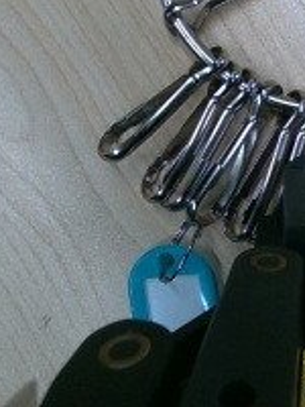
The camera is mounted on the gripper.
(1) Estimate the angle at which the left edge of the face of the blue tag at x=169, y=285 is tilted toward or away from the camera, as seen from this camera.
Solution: away from the camera by 15 deg
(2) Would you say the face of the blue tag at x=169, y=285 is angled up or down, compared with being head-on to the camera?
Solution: down
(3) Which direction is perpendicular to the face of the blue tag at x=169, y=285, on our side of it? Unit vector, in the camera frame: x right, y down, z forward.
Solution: (-0.29, 0.13, -0.95)
